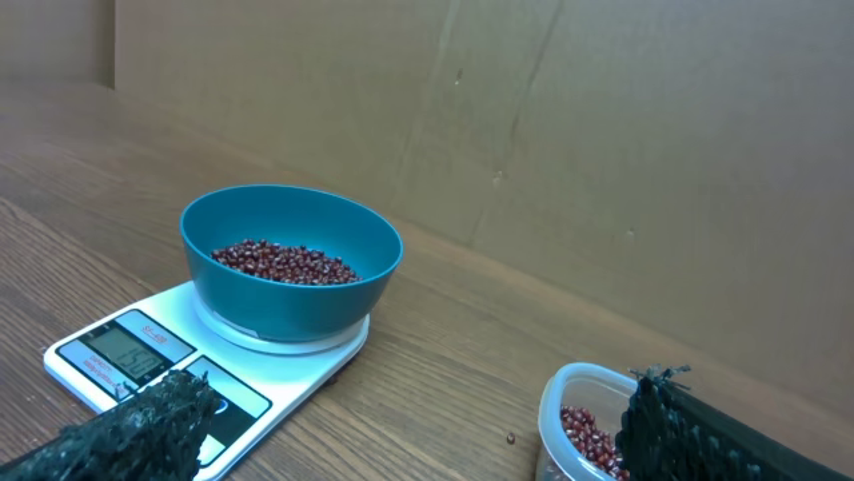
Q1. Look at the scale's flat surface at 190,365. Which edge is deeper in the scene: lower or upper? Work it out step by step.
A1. Normal (right, down, forward): x=0.22, y=-0.84, z=-0.49
Result: the upper edge

